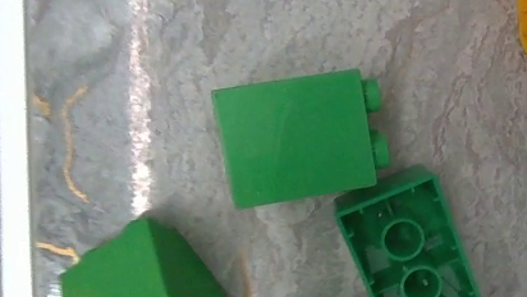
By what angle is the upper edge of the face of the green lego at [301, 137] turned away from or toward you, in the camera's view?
7 degrees toward
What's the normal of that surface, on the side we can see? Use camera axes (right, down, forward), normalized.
[-0.11, 0.14, -0.98]
